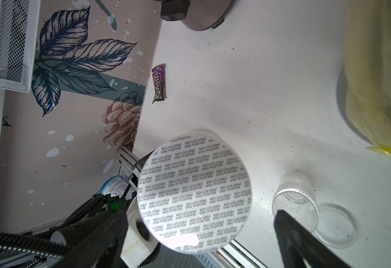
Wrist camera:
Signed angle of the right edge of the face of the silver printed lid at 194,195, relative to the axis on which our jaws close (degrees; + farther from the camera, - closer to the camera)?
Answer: -2
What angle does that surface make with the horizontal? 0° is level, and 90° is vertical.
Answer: 30°
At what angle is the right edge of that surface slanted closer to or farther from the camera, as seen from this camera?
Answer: closer to the camera by 5°
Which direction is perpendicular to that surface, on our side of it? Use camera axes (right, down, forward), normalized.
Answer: (-0.08, 0.05, -1.00)
